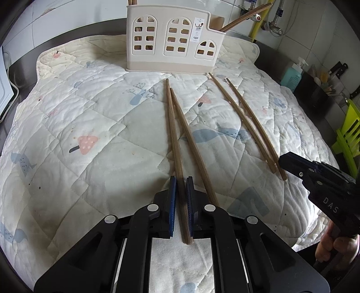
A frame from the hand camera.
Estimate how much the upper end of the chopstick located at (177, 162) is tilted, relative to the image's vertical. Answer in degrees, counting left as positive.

7

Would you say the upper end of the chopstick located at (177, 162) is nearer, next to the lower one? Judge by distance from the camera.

No

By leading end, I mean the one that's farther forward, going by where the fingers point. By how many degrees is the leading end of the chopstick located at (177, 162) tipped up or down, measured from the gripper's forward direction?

41° up

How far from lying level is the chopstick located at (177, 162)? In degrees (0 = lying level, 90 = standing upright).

0°

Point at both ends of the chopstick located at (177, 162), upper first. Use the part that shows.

(167, 78) and (188, 244)

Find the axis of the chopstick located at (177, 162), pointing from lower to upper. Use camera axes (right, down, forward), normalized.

[-0.12, -0.83, 0.55]

